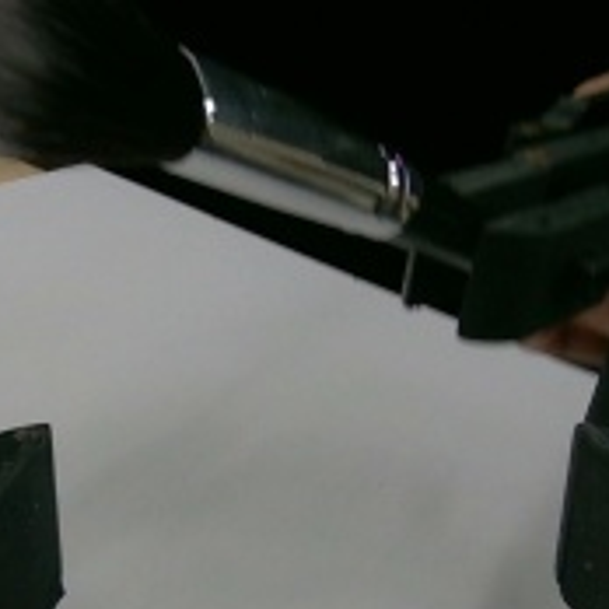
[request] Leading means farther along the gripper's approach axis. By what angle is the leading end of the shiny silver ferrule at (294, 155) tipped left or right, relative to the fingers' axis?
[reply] 39 deg right
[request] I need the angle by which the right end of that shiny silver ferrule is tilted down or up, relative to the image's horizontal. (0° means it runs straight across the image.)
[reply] 24 deg down
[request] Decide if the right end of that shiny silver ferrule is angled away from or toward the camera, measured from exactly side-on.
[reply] Away from the camera
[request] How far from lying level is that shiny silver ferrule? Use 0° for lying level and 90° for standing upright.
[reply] 16 deg
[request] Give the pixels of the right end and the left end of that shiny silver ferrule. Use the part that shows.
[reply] (415, 210) and (170, 99)
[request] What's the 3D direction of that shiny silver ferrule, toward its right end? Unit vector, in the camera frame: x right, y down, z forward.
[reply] (0.56, 0.11, 0.82)
